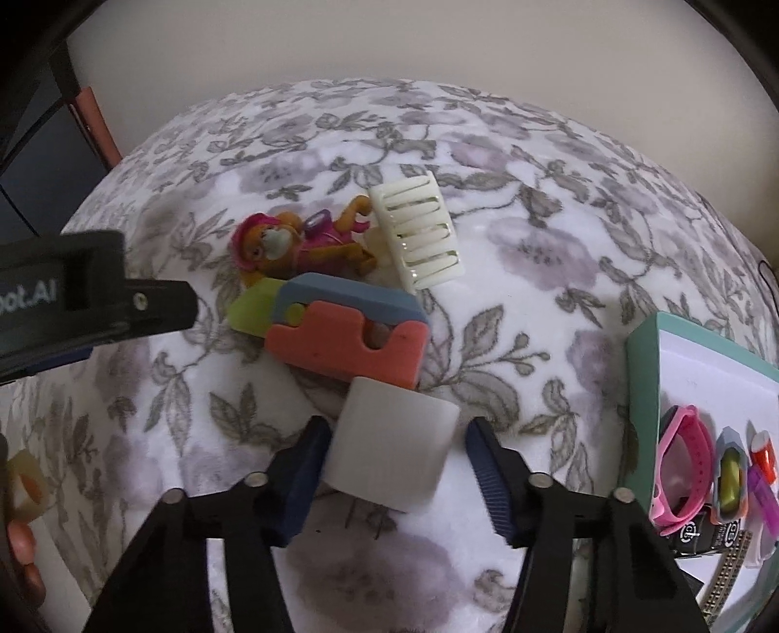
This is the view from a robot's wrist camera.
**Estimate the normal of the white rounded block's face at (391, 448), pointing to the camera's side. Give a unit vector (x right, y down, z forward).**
[-0.02, -0.34, -0.94]

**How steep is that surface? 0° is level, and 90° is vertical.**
9°

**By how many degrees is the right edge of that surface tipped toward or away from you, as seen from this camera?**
1° toward

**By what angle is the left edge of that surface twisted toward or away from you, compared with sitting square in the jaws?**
0°

